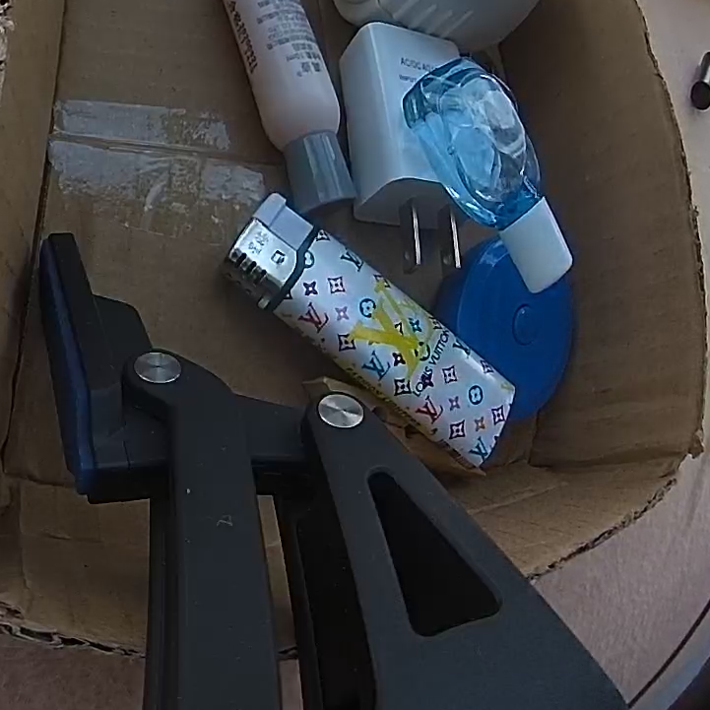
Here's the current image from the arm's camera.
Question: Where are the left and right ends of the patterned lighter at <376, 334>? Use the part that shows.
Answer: <245, 227> and <500, 442>

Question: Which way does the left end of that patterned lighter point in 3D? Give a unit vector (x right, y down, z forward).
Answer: (-0.75, -0.62, -0.20)

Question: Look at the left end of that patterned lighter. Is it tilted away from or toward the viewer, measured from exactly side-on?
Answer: toward the viewer

